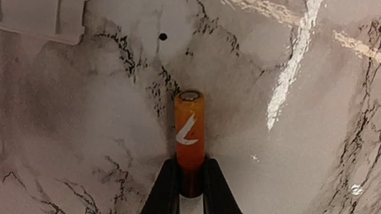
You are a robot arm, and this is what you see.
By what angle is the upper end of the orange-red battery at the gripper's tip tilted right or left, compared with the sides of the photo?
left by 1 degree
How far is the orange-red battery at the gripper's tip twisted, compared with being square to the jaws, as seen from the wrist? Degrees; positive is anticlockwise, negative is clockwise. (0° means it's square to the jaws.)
0
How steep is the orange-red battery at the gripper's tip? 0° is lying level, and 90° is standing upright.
4 degrees
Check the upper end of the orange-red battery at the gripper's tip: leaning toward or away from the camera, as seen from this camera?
toward
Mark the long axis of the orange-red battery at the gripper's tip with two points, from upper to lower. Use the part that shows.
(189, 91) and (191, 197)
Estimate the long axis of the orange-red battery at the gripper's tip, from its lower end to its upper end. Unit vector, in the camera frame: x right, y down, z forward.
x=-0.02, y=-0.88, z=-0.47
